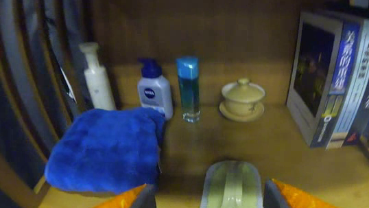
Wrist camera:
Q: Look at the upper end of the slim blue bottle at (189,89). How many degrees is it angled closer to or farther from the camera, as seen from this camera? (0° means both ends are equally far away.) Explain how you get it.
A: Ends: upper (186,56); lower (192,122)
Axis, lower to upper (right, down, forward): (-0.07, -0.81, -0.58)
Result: closer by 32°
